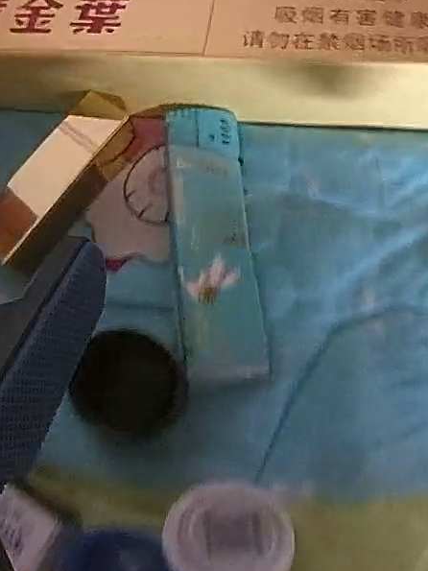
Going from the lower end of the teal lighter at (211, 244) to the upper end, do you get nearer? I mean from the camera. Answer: No.
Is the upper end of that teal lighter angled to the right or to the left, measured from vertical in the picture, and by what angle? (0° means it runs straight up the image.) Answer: To the left by 7 degrees.
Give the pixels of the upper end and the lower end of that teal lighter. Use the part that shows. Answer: (196, 106) and (230, 382)
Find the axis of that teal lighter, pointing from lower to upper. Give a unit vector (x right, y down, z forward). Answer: x=-0.11, y=-0.96, z=0.27
